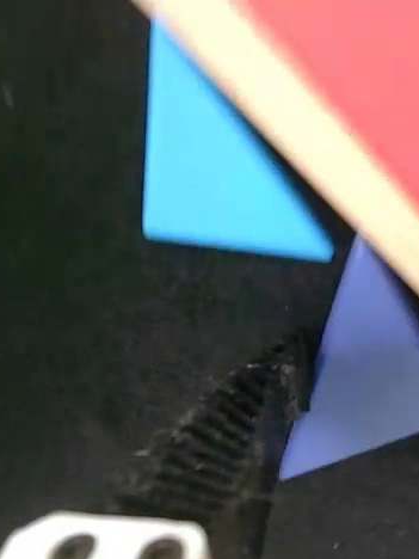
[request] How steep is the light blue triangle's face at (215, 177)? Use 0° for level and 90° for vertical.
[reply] 6°.
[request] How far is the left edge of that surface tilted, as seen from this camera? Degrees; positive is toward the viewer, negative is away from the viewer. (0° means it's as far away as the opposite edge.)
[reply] -15
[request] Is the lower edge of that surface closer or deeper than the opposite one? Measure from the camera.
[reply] Deeper.
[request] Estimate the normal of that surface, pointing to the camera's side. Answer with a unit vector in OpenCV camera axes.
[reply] x=-0.25, y=0.39, z=-0.88
